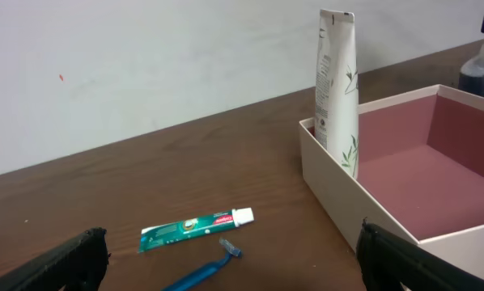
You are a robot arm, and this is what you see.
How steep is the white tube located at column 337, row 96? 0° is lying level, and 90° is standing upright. 84 degrees.
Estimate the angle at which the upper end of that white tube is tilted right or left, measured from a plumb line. Left by 2 degrees.
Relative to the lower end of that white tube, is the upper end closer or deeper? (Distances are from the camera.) Closer.
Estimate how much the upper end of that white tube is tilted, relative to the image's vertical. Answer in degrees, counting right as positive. -2
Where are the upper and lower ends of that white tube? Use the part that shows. column 334, row 7 and column 340, row 178
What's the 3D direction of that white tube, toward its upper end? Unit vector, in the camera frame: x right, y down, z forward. (-0.18, -0.89, -0.42)
